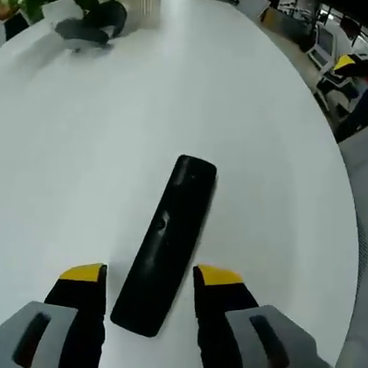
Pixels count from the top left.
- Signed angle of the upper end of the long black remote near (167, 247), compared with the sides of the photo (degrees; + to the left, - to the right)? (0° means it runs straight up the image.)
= -20
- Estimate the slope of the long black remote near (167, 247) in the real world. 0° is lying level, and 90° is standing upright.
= 0 deg
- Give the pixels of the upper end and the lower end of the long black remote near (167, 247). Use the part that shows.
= (196, 158) and (132, 331)
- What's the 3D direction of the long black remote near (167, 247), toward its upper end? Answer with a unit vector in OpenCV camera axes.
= (0.28, -0.86, 0.43)
